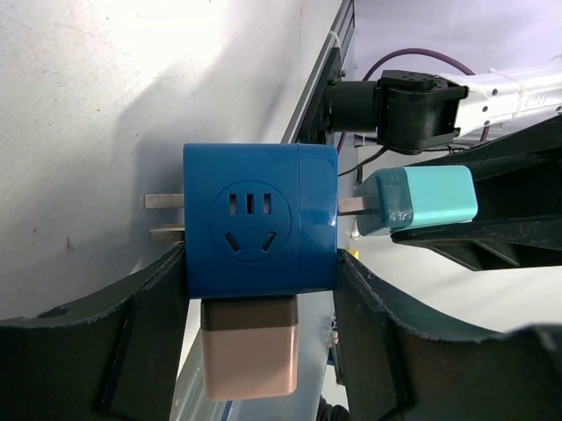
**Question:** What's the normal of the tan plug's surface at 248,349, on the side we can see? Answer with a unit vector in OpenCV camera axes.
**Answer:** x=0.13, y=0.07, z=-0.99

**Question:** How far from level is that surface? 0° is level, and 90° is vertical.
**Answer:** 64°

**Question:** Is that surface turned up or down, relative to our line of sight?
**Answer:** down

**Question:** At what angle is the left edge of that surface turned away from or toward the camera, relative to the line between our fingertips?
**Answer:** 8° toward

